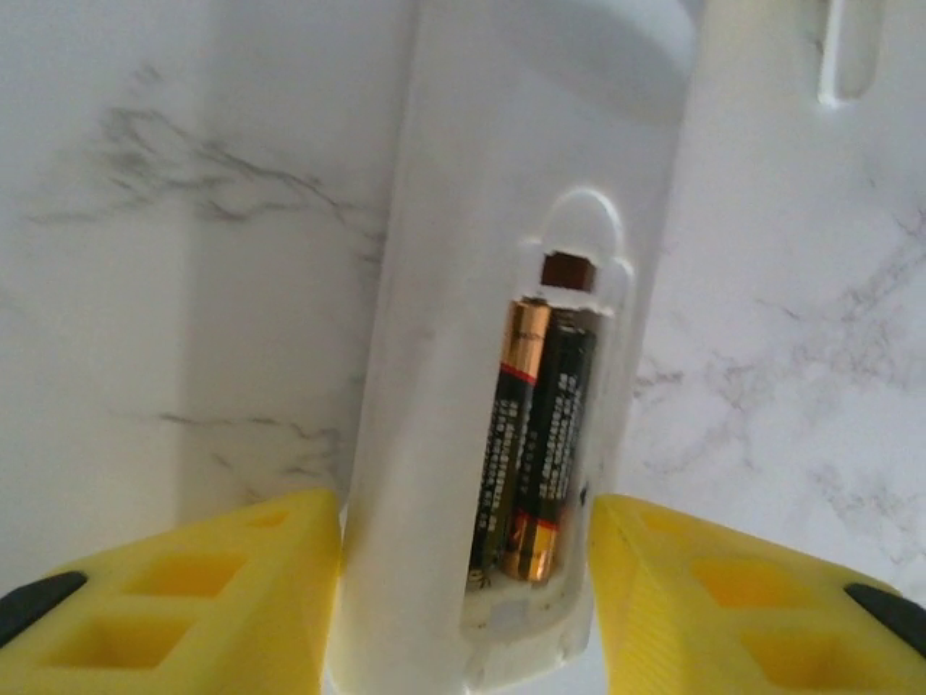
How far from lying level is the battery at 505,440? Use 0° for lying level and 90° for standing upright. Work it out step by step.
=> Ends: upper 531,300; lower 478,589
Axis, lower to upper (right, down, forward): x=0.17, y=-0.98, z=-0.12
Up: x=0.54, y=0.18, z=-0.82
Result: 0 degrees.
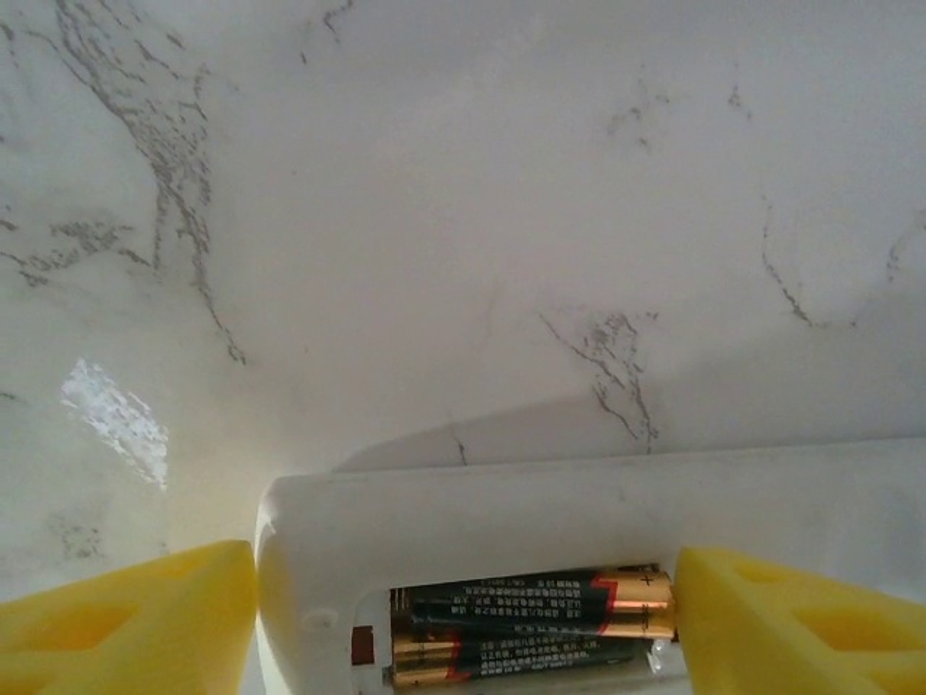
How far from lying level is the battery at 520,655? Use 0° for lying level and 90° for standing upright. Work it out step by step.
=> Ends: left 393,660; right 651,649
Axis, right to left (right, down, forward): x=-0.99, y=-0.04, z=-0.14
Up: x=0.15, y=0.19, z=-0.97
Result: 1 degree.
